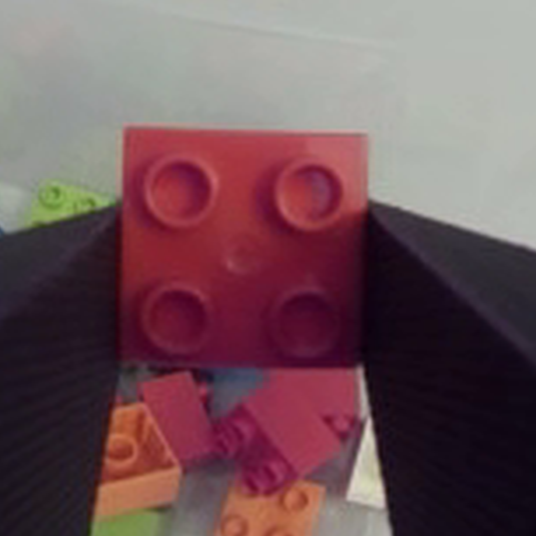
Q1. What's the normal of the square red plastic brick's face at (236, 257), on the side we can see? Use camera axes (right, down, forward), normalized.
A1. (0.03, 0.22, -0.98)

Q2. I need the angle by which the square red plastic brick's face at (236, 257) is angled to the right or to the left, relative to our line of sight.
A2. 0 degrees.

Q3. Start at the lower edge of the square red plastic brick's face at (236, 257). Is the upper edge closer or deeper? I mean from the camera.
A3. Closer.

